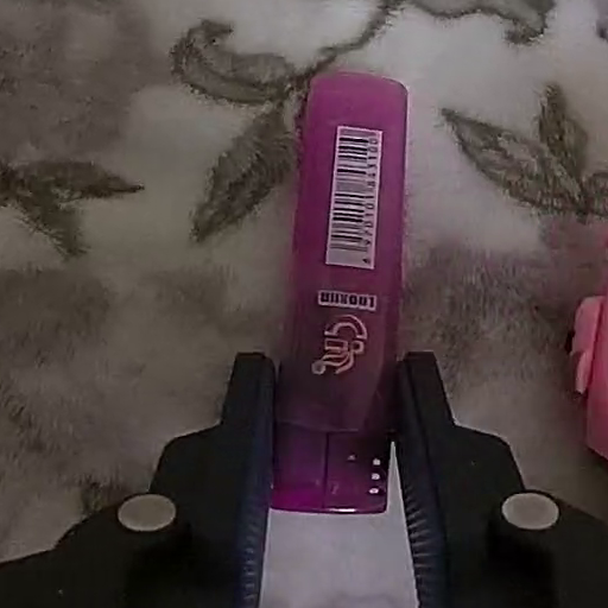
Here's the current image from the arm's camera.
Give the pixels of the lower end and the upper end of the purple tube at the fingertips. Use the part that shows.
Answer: <330, 512> and <352, 73>
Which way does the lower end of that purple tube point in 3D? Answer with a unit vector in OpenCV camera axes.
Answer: (-0.06, 0.98, -0.20)
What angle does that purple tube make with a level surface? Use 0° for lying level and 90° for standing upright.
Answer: 1 degree
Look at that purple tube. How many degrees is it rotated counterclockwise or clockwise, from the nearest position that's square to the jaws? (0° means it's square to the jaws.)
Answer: 4 degrees clockwise
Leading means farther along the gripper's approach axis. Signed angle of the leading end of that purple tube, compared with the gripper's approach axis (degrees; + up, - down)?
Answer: 54
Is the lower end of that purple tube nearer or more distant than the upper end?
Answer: Nearer
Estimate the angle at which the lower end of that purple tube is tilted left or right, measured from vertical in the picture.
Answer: 3 degrees left
